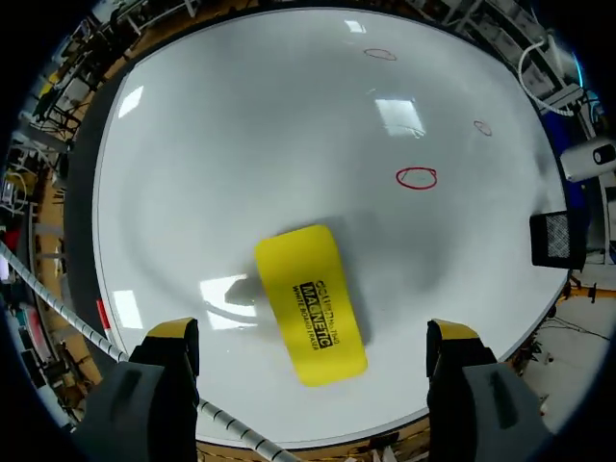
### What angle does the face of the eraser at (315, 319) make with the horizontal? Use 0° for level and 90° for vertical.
1 degree.

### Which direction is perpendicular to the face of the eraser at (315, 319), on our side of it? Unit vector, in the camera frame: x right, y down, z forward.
[0.02, -0.09, -1.00]

